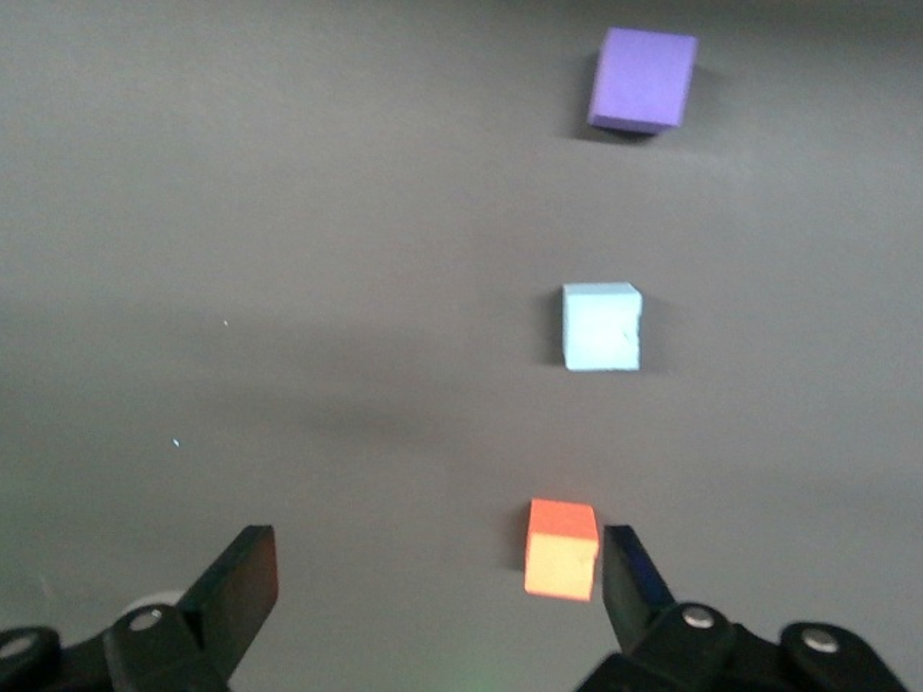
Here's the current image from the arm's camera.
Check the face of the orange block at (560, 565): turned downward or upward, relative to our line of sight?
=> Down.
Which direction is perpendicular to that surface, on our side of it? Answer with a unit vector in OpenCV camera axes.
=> [-0.13, 0.24, -0.96]
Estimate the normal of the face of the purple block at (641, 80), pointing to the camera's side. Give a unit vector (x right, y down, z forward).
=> [-0.12, 0.26, -0.96]
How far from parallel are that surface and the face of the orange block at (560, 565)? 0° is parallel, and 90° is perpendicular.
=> 1 deg.
